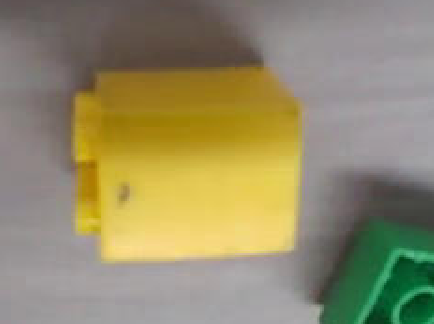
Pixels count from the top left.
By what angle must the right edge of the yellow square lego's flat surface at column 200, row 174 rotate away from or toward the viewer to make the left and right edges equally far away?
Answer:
turn it toward the viewer by 7°
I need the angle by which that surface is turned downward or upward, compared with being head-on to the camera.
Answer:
downward by 20°
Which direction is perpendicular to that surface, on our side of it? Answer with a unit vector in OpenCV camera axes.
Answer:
x=0.14, y=0.32, z=-0.94
